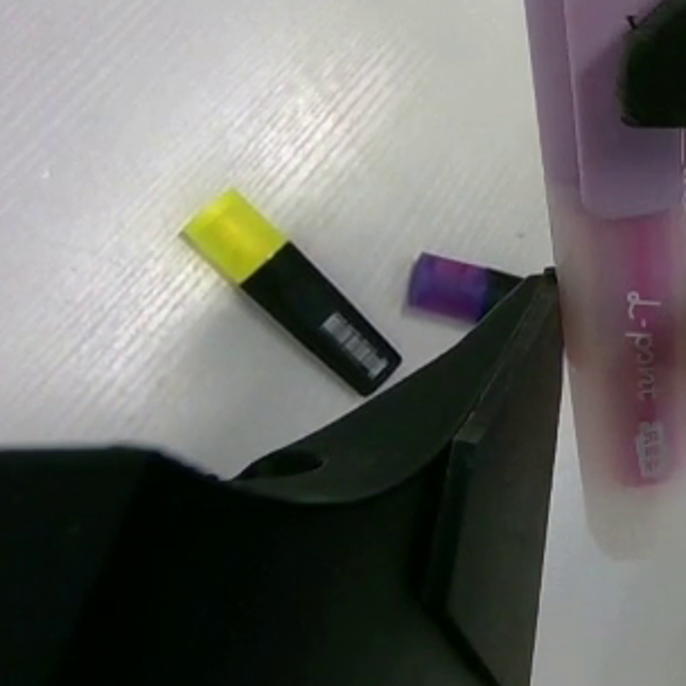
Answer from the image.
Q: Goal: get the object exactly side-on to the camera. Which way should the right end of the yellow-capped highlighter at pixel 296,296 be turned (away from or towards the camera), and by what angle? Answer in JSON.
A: {"turn": "towards", "degrees": 4}
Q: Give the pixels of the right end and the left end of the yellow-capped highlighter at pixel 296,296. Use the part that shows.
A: 385,378 and 203,210
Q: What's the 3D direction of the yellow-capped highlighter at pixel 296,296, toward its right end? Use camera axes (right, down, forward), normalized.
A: (0.71, 0.69, 0.14)
